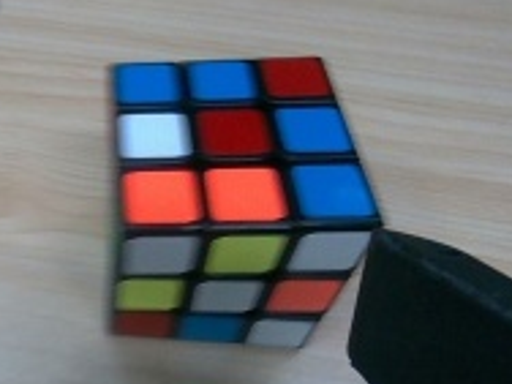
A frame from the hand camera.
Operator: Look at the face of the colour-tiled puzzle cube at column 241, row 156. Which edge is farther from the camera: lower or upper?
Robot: the upper edge
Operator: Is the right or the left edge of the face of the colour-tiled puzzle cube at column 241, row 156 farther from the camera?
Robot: the right edge
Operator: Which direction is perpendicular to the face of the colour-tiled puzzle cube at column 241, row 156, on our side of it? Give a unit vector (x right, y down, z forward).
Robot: (0.20, -0.60, -0.77)
